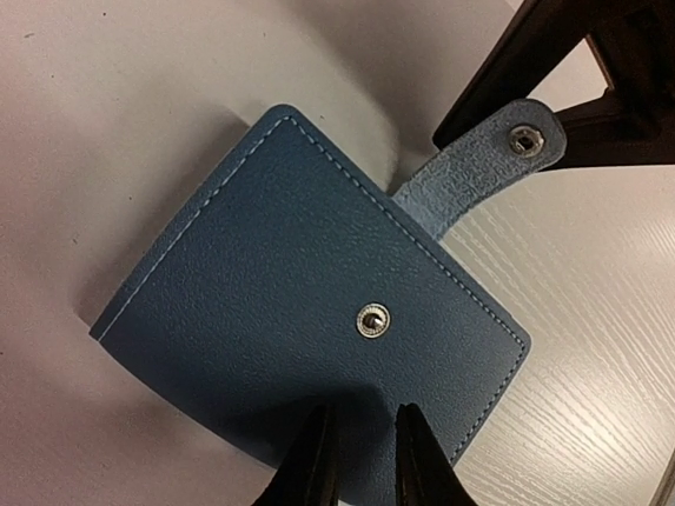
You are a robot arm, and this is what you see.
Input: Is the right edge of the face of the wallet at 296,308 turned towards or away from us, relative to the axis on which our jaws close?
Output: away
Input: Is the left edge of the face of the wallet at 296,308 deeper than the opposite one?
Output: no
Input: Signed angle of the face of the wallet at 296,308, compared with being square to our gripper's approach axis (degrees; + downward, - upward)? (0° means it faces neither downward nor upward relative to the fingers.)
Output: -29
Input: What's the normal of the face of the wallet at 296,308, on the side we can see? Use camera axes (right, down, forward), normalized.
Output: x=0.29, y=0.03, z=-0.96
